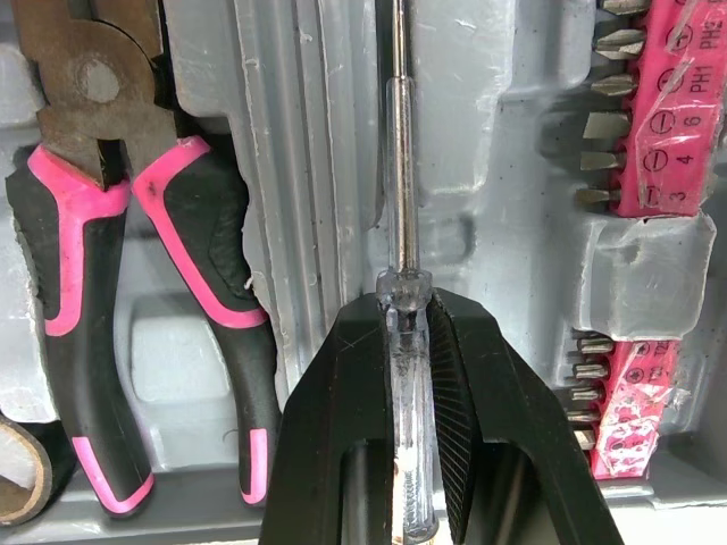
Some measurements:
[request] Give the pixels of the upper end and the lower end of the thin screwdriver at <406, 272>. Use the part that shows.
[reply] <393, 0> and <418, 544>
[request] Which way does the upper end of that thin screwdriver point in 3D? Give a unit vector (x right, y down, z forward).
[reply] (-0.06, -0.98, -0.18)
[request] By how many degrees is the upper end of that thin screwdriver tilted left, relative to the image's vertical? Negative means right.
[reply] 3
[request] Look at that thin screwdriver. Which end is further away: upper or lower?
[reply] lower
